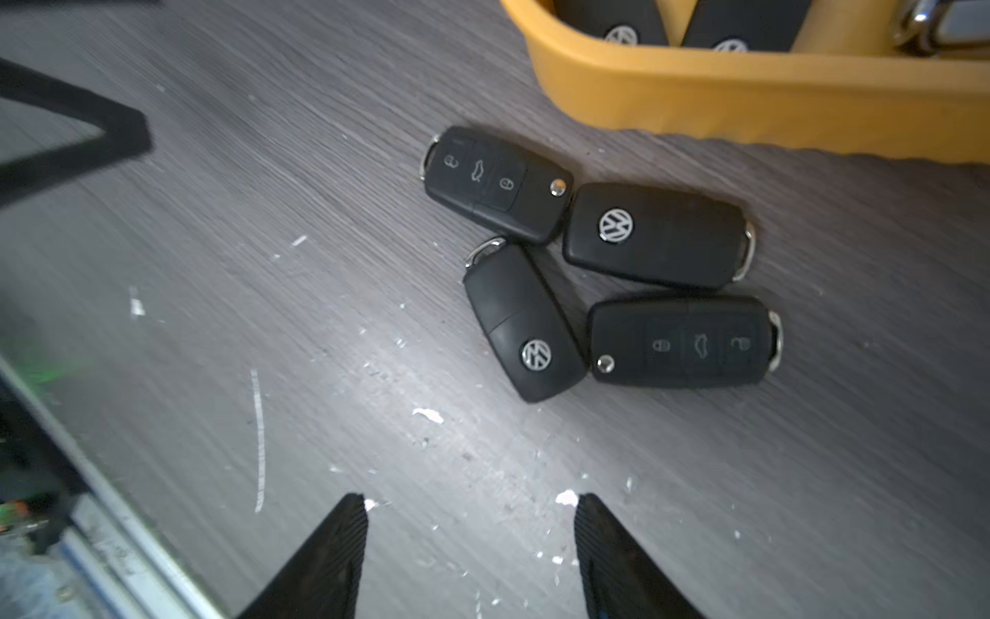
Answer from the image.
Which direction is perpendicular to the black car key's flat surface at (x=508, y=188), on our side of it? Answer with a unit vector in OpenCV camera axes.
[-0.22, 0.02, -0.97]
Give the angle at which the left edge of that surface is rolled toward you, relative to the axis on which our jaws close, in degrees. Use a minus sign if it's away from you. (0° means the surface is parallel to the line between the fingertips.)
-15
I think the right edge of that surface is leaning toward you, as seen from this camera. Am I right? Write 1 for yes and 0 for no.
1
